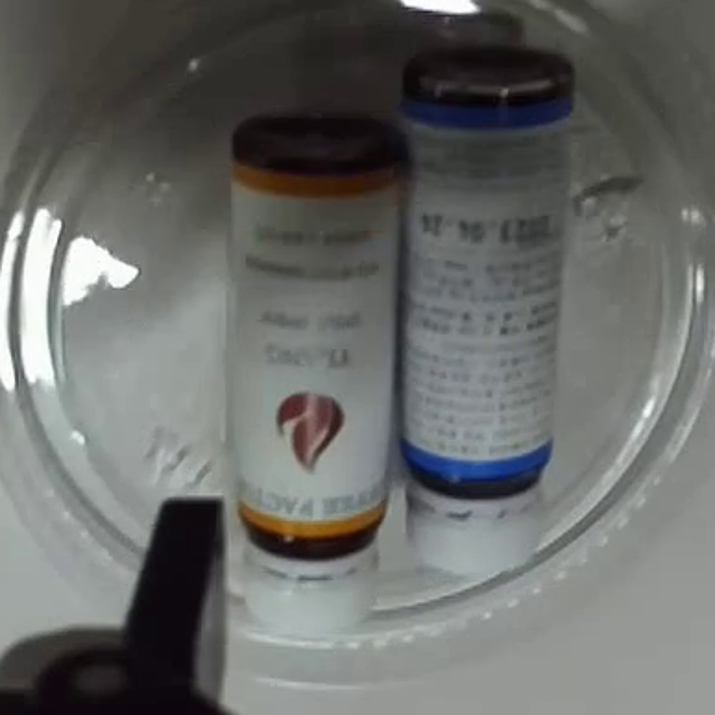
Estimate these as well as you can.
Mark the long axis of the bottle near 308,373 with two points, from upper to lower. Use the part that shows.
309,114 and 307,631
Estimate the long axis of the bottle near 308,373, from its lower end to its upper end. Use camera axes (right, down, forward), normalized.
(0.02, -0.93, -0.38)
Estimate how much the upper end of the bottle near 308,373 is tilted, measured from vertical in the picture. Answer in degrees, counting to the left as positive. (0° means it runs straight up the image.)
0
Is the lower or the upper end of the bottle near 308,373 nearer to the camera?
the upper end
